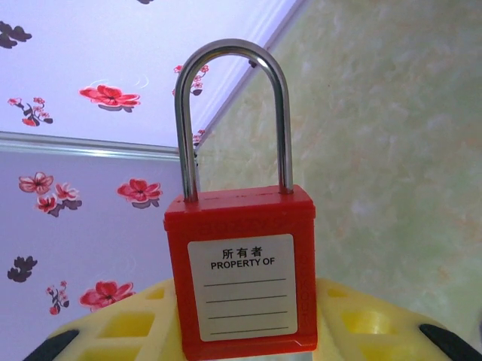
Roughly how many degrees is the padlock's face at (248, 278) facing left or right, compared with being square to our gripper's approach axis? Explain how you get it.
Normal (right, down, forward): (0.00, 0.18, -0.98)
Fingers: (0.01, -0.42, 0.91)
Result: right by 1 deg
